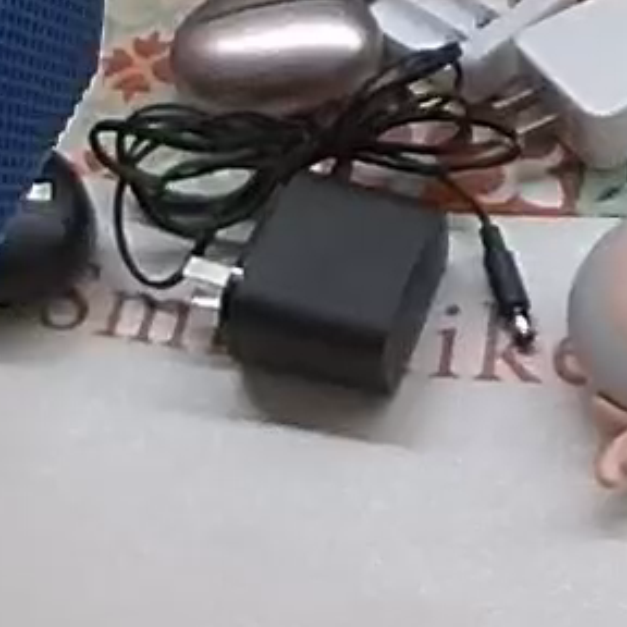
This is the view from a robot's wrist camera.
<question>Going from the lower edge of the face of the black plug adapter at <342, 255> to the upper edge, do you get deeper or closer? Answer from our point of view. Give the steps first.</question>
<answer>Normal (right, down, forward): [-0.07, -0.57, -0.82]
Result: Deeper.</answer>
